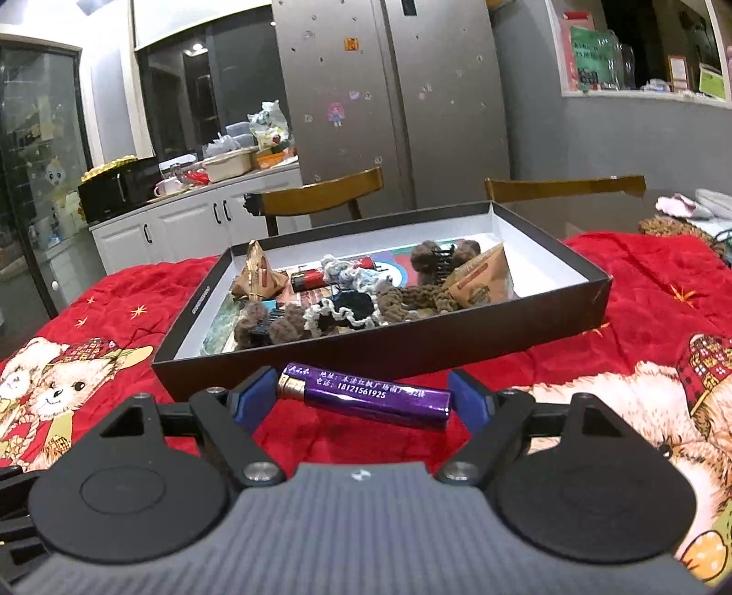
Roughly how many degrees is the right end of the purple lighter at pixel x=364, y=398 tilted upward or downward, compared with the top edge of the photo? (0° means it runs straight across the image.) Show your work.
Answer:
Ends: right x=449, y=414; left x=279, y=376
Result: Downward by 12 degrees.
